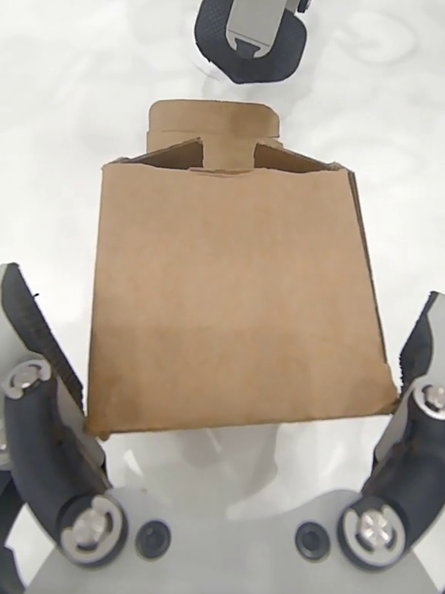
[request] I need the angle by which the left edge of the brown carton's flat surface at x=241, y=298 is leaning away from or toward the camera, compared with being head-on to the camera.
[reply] toward the camera by 7°
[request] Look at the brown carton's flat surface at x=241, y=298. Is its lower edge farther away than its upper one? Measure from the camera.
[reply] no
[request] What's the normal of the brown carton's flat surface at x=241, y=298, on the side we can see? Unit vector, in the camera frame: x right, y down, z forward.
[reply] [0.06, -0.35, -0.94]
